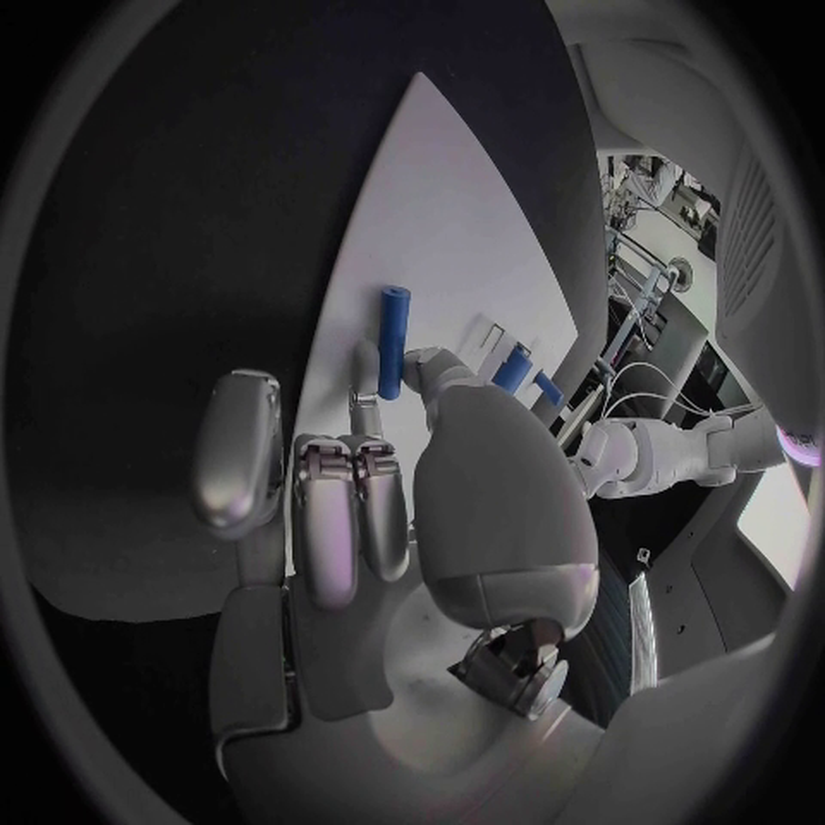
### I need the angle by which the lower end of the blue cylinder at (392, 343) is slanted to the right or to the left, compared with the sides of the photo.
4 deg left.

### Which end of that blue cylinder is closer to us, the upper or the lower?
Upper.

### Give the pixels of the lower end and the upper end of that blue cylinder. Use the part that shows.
(388, 399) and (396, 287)

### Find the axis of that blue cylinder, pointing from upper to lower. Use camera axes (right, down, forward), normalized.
[-0.13, 0.78, 0.62]

